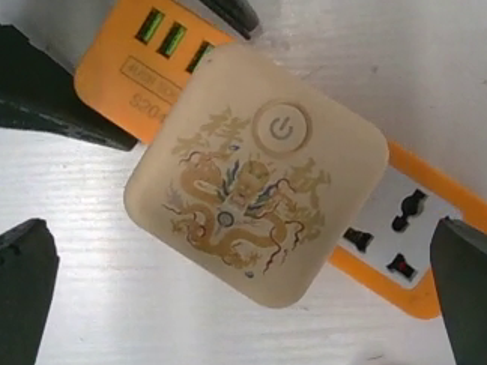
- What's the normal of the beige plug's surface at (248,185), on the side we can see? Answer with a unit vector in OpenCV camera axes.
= [-0.11, 0.10, -0.99]
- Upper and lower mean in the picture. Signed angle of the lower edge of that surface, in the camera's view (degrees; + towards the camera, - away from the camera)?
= -6
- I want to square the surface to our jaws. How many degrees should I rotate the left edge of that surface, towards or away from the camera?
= turn it 5° towards the camera
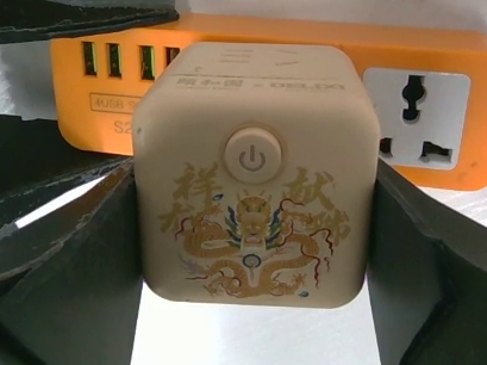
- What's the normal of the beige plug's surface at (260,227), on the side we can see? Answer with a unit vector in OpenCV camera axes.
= [-0.07, 0.41, -0.91]
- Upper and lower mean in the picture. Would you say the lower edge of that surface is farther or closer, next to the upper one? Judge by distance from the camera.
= farther
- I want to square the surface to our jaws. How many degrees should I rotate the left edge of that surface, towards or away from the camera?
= turn it 2° towards the camera
